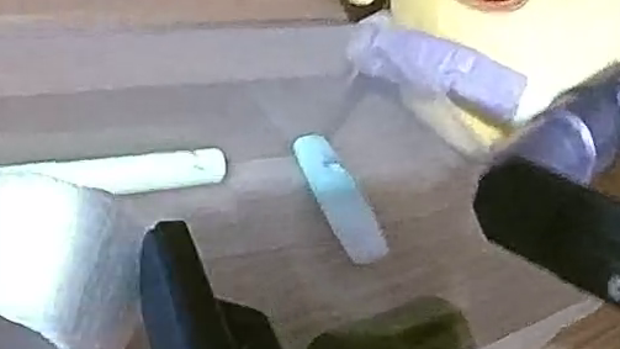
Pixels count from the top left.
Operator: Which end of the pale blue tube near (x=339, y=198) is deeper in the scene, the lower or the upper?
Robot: The upper end.
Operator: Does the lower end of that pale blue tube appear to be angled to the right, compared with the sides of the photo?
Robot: Yes.
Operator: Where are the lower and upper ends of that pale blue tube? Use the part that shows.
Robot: (x=375, y=262) and (x=301, y=135)
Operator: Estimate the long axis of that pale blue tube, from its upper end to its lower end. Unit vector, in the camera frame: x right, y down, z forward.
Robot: [0.47, 0.78, -0.41]
